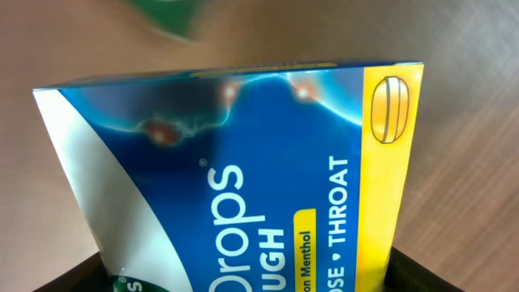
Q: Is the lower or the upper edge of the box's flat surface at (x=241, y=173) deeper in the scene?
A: The lower edge.
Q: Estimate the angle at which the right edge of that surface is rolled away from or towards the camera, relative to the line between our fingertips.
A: Away from the camera by 1 degree.
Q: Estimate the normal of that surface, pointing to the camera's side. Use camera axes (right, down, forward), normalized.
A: x=0.03, y=0.28, z=-0.96
